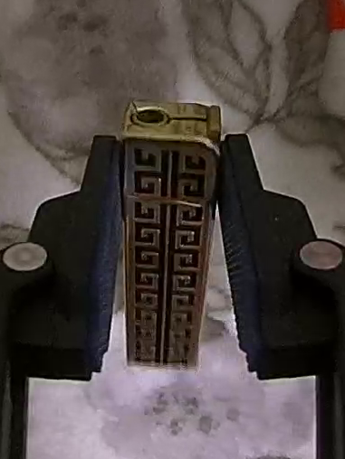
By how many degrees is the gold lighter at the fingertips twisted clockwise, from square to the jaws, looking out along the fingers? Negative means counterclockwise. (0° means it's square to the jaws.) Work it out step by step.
Ends: upper x=174, y=102; lower x=159, y=366
Axis, lower to upper (right, down, forward): x=0.05, y=-0.80, z=-0.60
Fingers: x=-0.02, y=-0.61, z=0.79
Result: 2
